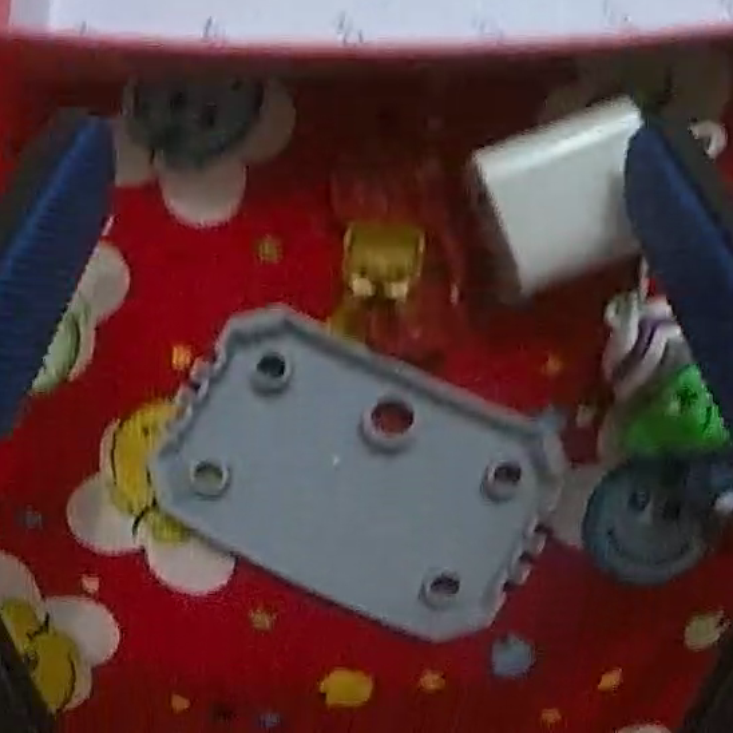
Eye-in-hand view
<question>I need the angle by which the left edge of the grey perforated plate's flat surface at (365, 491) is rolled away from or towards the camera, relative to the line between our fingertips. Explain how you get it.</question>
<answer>Normal (right, down, forward): [-0.05, -0.06, -1.00]
Line between the fingertips: [1.00, 0.00, 0.02]
Result: Away by 4°</answer>
